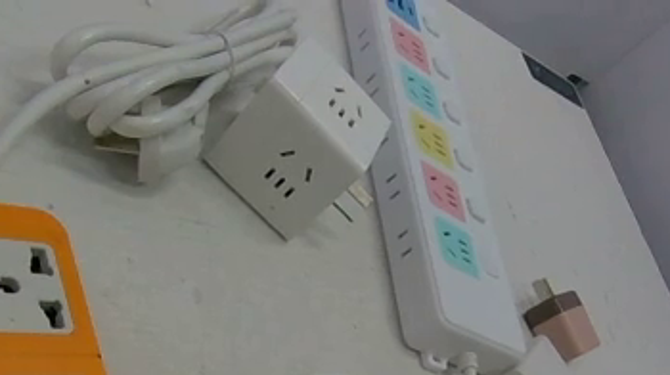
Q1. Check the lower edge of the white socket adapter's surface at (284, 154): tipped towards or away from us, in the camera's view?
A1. away

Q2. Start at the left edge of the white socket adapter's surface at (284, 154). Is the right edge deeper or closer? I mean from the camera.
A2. closer

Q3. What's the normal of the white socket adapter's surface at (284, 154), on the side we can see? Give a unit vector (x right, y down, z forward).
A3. [-0.25, 0.50, -0.83]

